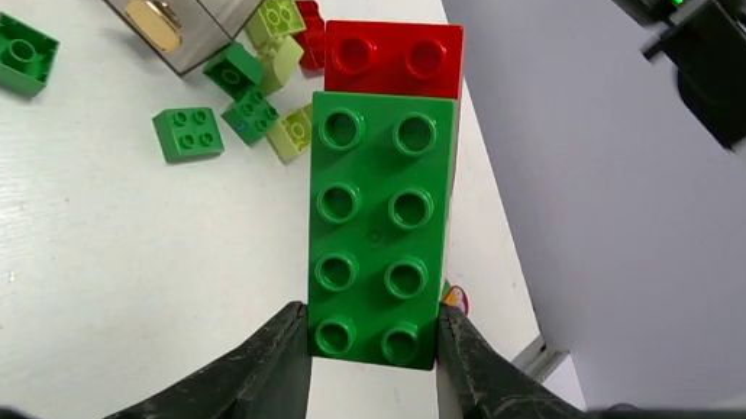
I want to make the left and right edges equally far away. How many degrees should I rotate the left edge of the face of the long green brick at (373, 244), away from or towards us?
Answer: turn it 7 degrees towards us
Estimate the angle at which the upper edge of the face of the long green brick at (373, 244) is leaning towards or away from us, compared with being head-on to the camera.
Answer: 11 degrees towards
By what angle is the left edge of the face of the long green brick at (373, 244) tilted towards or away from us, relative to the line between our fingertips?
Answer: 5 degrees away
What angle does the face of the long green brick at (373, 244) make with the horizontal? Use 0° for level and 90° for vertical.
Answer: 60 degrees
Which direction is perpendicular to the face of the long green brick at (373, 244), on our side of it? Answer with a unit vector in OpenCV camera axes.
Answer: [-0.13, 0.13, -0.98]
